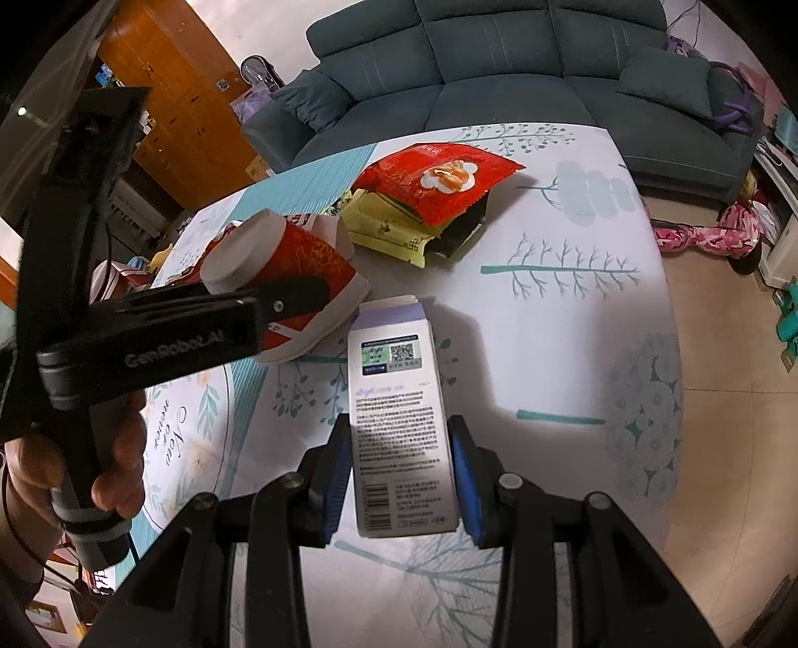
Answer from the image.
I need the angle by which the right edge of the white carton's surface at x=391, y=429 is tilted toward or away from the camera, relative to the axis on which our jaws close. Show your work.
Normal (right, down, forward): (-0.15, -0.50, -0.85)
Line between the fingertips: (1.00, 0.00, 0.00)
Result: 9° toward
